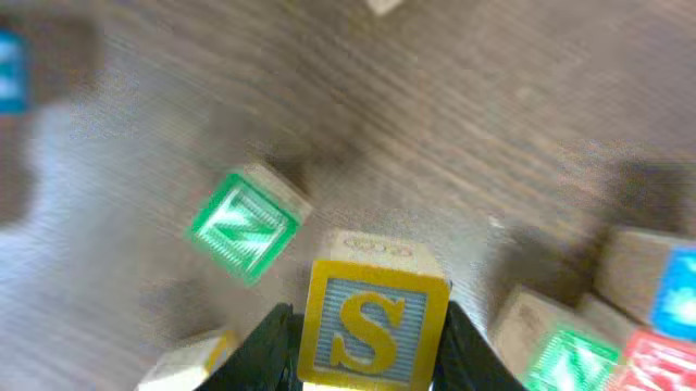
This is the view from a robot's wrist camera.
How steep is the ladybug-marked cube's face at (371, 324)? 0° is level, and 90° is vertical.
1 degree
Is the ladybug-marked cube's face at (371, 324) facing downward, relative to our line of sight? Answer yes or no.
yes
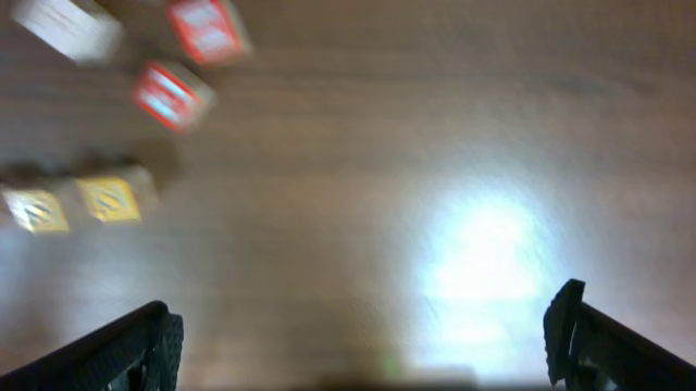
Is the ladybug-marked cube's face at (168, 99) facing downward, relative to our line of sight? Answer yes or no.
yes
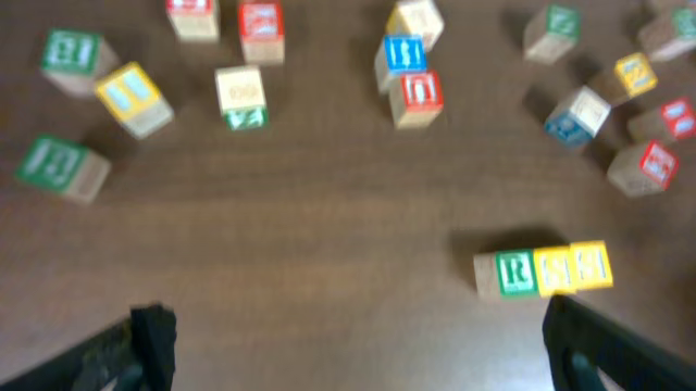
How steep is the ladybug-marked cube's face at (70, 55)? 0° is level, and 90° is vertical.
1 degree
